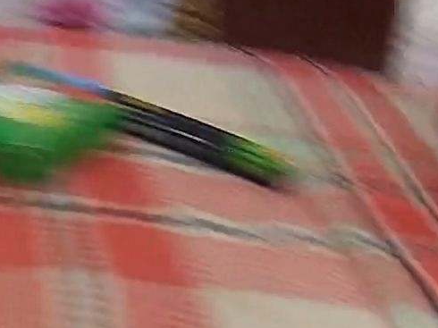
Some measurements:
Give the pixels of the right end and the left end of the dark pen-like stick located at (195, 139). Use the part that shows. (287, 177) and (101, 105)
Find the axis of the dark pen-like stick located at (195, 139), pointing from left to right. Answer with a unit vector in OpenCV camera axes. (0.94, 0.34, 0.01)
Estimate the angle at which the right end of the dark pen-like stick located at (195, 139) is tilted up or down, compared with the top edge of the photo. 21 degrees down
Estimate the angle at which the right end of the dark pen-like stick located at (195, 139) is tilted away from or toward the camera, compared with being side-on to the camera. 2 degrees toward
